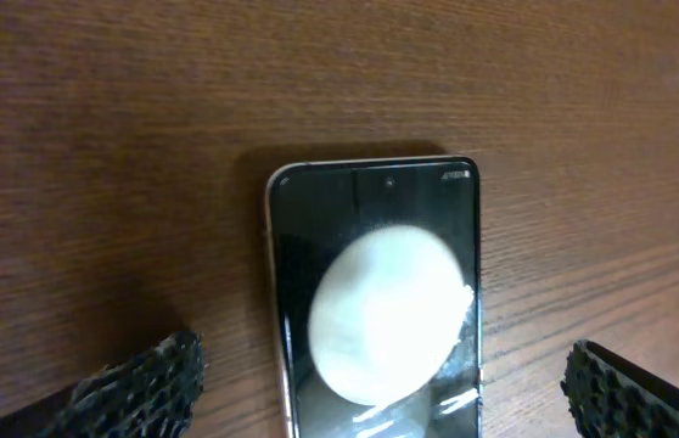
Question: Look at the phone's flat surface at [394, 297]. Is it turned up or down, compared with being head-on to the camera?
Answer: down

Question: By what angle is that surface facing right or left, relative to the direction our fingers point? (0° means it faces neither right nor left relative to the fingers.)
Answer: 32 degrees right

